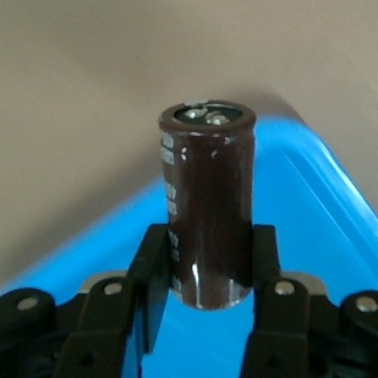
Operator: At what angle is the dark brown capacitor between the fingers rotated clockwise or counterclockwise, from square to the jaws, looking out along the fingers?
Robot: counterclockwise by 1 degree
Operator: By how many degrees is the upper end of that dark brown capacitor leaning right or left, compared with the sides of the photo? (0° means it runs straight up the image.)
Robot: left by 3 degrees
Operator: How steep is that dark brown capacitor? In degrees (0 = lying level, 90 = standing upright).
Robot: 3 degrees
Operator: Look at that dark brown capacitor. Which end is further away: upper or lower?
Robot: the lower end
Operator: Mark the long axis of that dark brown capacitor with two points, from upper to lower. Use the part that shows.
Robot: (203, 100) and (215, 309)
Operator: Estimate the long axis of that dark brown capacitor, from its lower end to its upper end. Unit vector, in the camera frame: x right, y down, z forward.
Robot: (-0.07, -0.91, -0.42)
